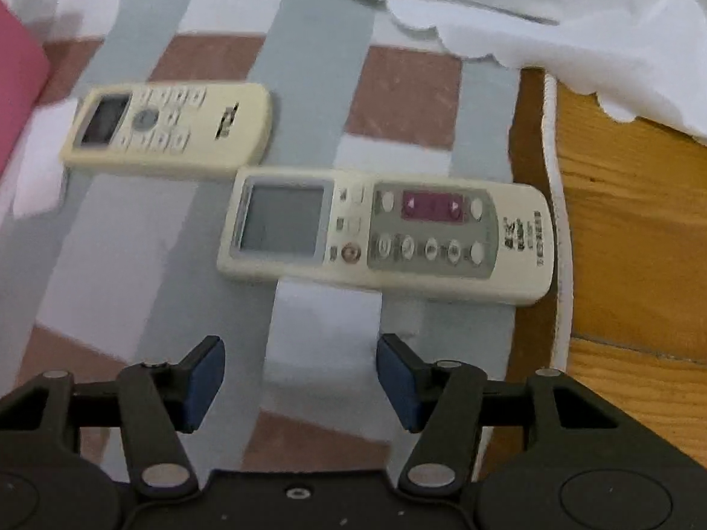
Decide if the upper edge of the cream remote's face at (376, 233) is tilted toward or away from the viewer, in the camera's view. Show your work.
Normal (right, down, forward): (-0.09, -0.30, -0.95)
Result: away
